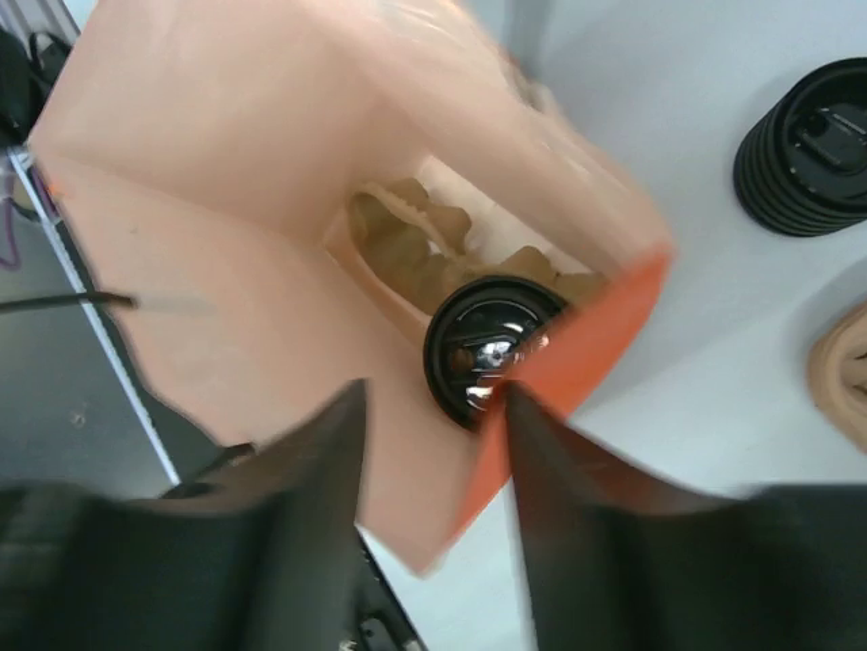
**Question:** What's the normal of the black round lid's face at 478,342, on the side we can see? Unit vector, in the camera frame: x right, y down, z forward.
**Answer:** x=-0.29, y=-0.10, z=-0.95

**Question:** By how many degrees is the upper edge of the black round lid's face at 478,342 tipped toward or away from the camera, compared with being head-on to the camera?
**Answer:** 4 degrees away from the camera.

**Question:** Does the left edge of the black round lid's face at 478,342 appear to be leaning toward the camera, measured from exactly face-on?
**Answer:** No.

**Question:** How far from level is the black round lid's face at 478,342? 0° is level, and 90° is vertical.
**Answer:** 5 degrees.

